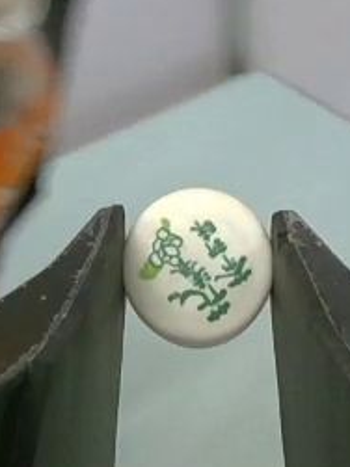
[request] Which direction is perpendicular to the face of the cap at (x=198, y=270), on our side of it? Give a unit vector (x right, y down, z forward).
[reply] x=0.00, y=-0.12, z=-0.99
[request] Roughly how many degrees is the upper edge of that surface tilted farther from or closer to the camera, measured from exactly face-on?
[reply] farther by 4 degrees
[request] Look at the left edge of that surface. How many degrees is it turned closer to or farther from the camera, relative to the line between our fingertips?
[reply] closer by 3 degrees
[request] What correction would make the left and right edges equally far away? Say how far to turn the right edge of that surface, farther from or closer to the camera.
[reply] turn it closer to the camera by 2 degrees
